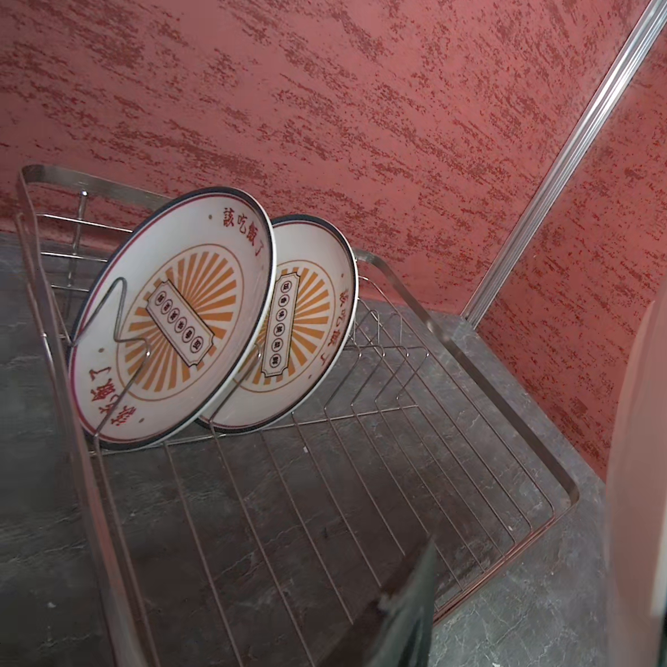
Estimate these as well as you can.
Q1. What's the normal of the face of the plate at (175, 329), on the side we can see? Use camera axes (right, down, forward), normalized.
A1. [-0.65, -0.32, -0.69]

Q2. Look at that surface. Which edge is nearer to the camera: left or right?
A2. Right.

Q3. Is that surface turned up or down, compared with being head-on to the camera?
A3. Up.

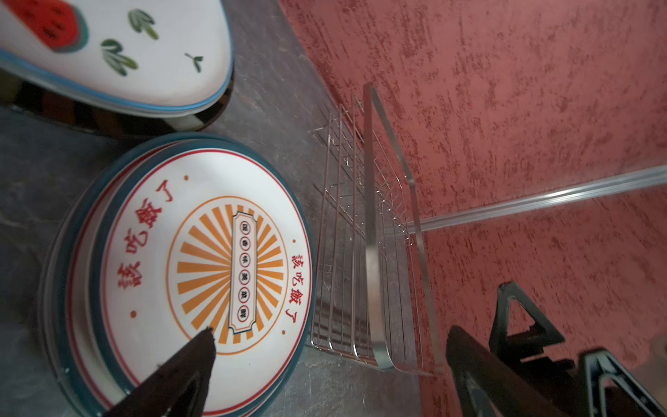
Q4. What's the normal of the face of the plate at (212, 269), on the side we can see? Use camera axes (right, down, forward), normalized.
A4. [0.88, -0.23, -0.41]

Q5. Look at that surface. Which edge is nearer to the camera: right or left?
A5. Left.

